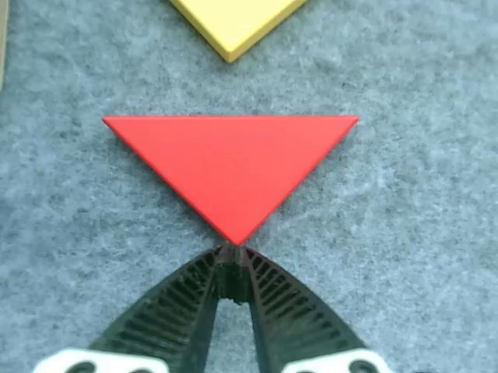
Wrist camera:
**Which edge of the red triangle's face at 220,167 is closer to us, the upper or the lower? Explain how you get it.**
Normal (right, down, forward): (0.03, -0.19, -0.98)
Result: lower

